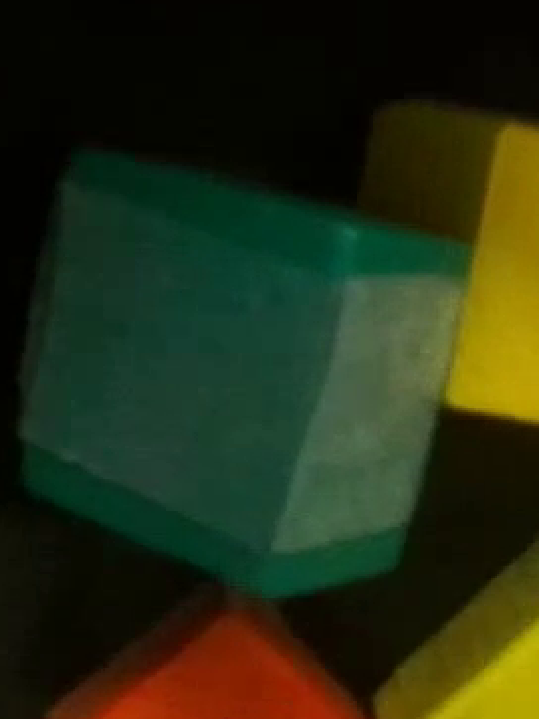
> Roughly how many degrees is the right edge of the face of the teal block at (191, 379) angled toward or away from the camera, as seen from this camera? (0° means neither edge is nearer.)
33 degrees toward.
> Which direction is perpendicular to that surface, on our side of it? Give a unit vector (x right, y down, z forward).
[-0.50, 0.08, -0.86]
